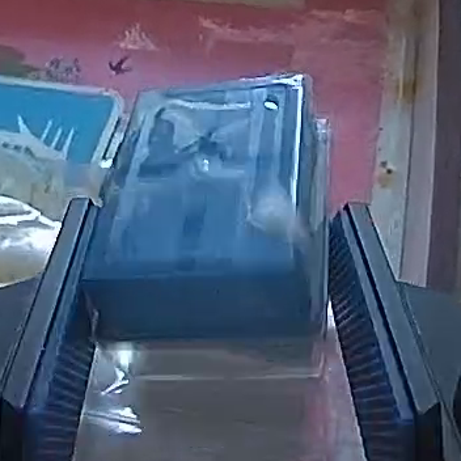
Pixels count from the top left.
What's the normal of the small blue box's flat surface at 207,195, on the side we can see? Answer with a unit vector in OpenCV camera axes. (-0.17, -0.64, -0.75)
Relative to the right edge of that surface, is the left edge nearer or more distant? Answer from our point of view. More distant
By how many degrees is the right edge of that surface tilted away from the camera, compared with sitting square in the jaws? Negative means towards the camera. -11
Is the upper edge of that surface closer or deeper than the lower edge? Deeper
